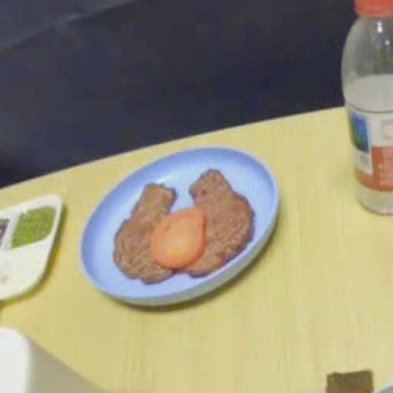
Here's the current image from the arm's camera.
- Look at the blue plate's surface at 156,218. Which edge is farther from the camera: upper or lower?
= upper
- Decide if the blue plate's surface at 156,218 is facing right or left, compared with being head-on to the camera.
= left
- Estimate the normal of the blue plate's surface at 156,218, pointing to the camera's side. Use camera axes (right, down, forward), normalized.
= [-0.33, -0.69, -0.64]
